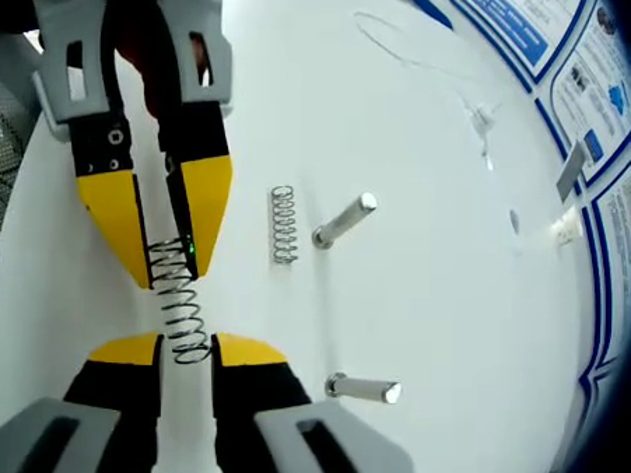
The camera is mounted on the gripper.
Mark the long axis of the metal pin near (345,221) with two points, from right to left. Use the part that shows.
(374,196) and (314,244)
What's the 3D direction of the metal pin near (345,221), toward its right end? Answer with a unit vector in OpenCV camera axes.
(0.45, -0.34, -0.83)
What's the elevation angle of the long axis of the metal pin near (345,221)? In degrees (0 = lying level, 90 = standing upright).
90 degrees
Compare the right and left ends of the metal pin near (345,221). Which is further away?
the left end
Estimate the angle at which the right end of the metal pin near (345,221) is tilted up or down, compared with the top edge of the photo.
39 degrees up
